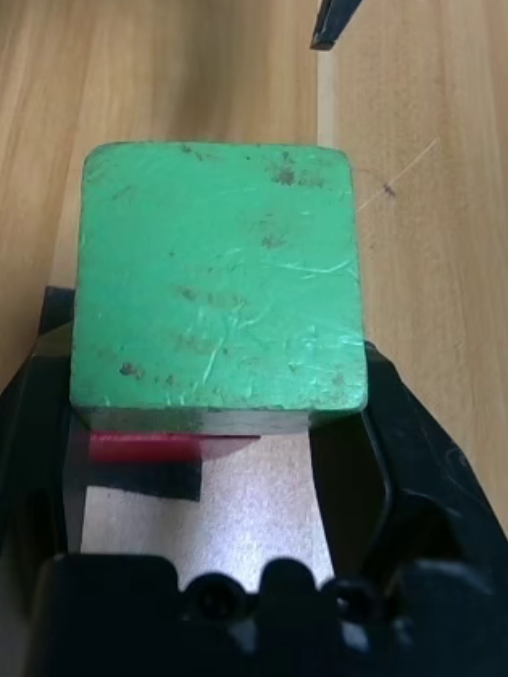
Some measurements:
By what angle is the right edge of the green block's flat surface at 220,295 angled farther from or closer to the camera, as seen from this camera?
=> farther from the camera by 7°
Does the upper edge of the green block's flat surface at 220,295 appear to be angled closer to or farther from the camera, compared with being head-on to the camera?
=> farther from the camera
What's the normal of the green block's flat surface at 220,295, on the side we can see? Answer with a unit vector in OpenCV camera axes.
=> x=0.17, y=-0.25, z=-0.95
